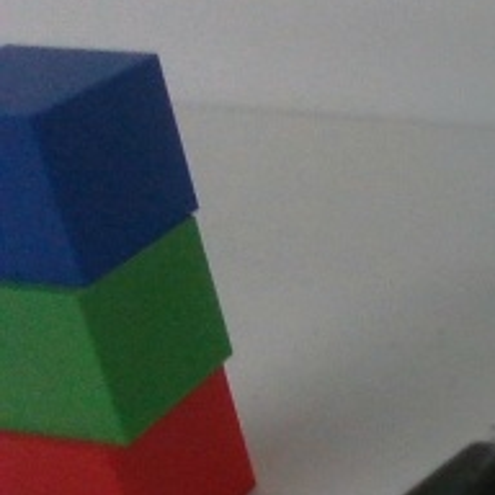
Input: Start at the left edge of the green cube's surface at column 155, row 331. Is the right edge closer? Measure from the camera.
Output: No
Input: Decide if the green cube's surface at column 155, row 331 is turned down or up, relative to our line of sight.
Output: Down
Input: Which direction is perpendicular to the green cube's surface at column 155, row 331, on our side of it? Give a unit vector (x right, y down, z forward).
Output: [0.76, 0.13, -0.64]
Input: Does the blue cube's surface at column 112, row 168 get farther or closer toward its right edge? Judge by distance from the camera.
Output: Farther
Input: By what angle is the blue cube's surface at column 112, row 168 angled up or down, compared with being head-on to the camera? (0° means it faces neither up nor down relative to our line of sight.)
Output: 9° down
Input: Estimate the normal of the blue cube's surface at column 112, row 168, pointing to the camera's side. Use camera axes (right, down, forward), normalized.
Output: [0.76, 0.15, -0.64]
